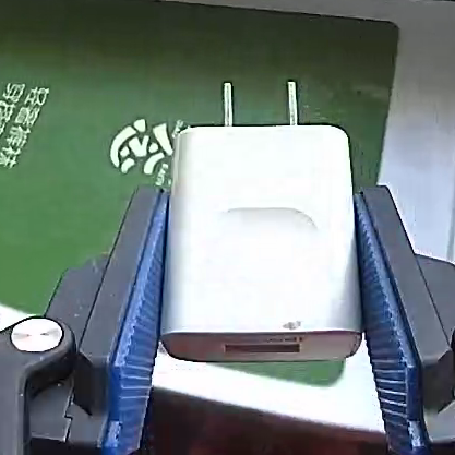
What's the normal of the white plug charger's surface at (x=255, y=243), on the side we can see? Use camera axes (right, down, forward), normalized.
[-0.07, -0.38, -0.92]
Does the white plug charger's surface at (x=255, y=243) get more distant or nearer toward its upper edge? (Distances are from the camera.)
More distant
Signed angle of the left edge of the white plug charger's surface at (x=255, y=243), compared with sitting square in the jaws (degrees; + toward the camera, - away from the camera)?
-2
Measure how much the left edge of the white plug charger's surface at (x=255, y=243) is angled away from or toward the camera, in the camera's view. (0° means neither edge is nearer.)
2° away from the camera
